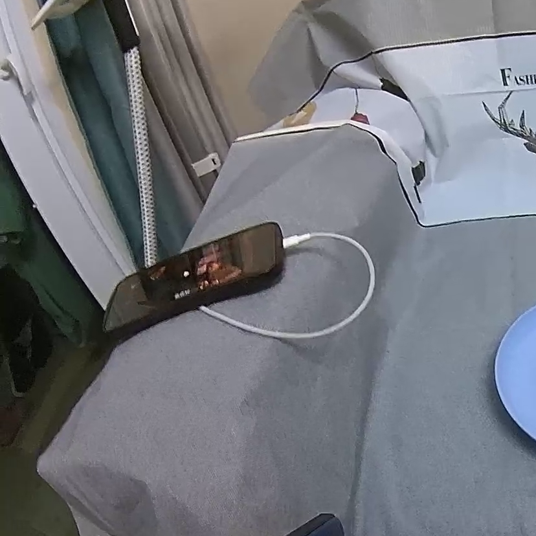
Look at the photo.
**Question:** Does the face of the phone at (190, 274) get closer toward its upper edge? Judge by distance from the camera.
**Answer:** No

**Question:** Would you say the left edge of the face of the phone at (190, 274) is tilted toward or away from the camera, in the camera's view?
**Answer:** Away from the camera

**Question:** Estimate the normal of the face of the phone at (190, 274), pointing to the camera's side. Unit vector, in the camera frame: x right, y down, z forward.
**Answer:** [-0.32, -0.78, -0.54]

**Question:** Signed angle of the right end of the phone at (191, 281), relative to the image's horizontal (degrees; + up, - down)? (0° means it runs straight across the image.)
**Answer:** 21

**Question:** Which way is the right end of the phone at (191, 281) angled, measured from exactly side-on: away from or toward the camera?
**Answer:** Toward the camera

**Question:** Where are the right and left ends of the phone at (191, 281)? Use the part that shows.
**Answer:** (286, 249) and (100, 319)

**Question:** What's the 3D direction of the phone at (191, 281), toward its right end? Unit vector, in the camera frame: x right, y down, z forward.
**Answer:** [0.95, -0.26, -0.17]

